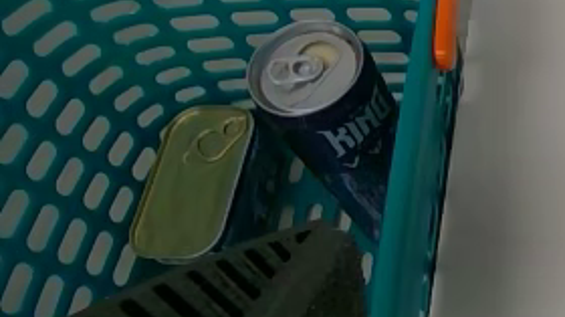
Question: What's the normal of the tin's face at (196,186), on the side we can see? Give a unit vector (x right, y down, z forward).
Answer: [-0.47, -0.48, -0.74]

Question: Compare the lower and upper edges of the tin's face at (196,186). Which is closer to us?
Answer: the lower edge

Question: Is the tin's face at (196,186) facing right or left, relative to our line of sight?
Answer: left

